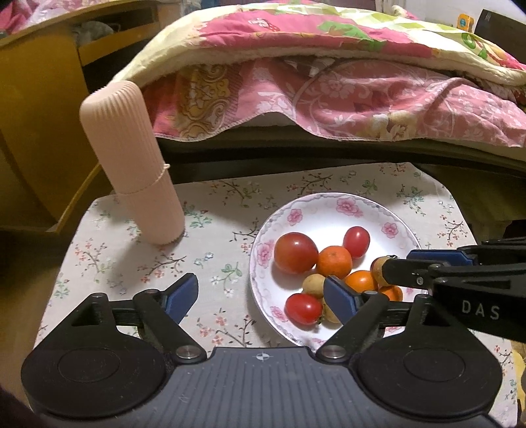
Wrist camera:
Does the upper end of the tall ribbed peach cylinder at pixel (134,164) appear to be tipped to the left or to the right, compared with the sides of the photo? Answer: Left.
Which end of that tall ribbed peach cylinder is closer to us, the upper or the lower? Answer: Upper.
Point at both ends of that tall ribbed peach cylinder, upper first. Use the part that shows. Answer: (103,86) and (172,241)
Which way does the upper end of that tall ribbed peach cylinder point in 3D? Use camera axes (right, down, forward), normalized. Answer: x=-0.04, y=-0.65, z=-0.76
